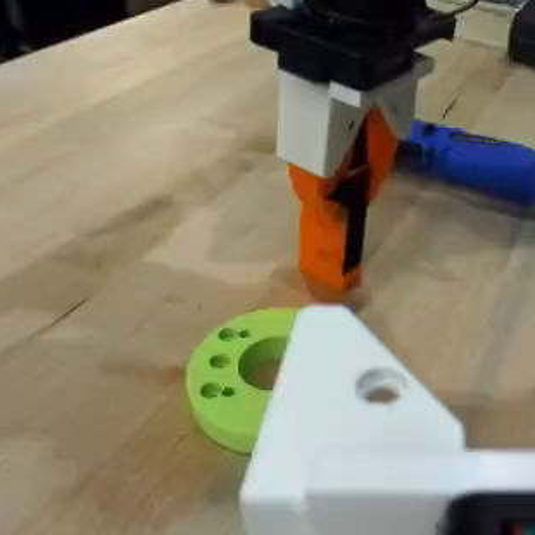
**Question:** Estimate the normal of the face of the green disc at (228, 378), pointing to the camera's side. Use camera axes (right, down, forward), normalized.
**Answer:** x=-0.06, y=-0.75, z=-0.65

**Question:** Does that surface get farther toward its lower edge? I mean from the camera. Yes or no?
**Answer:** No

